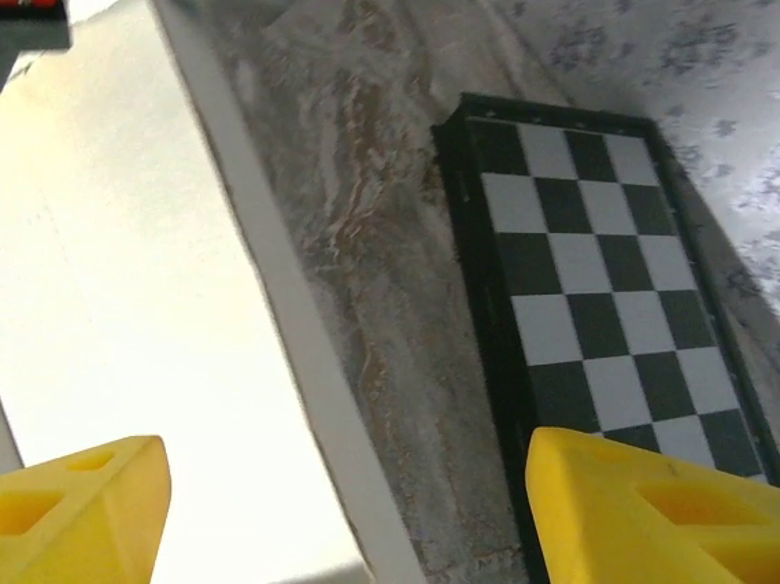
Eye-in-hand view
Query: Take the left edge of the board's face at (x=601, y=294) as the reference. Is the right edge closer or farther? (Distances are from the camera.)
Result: Farther
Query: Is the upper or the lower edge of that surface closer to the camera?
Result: Lower
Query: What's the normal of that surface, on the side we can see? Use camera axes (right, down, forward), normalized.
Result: (0.43, -0.30, -0.85)
